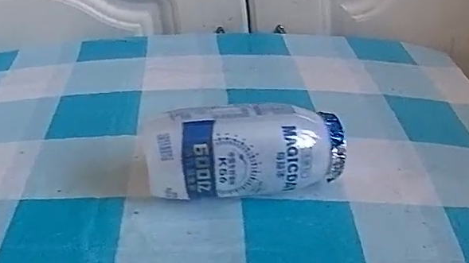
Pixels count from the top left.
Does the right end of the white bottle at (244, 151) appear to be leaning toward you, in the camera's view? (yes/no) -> no
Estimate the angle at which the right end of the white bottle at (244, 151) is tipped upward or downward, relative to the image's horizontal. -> 2° up
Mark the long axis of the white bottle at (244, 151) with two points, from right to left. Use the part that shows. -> (345, 150) and (142, 156)
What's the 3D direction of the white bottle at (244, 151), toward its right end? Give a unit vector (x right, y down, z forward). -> (0.98, -0.06, 0.20)
